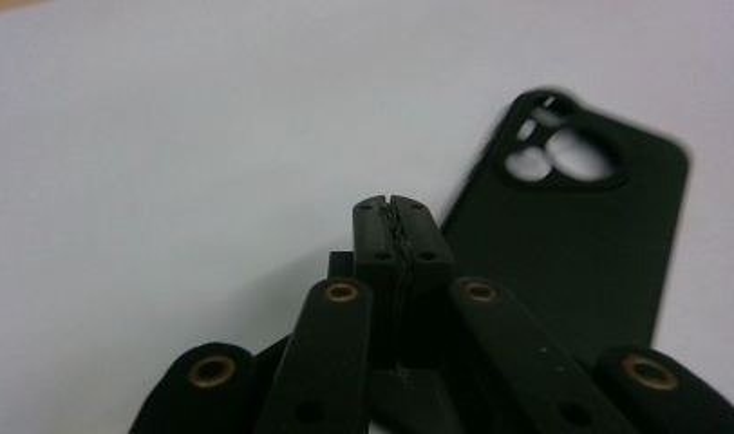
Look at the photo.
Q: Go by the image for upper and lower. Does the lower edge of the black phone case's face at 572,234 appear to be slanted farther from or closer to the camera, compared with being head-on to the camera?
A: closer
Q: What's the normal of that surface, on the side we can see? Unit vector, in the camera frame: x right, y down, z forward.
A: x=0.04, y=-0.52, z=-0.85
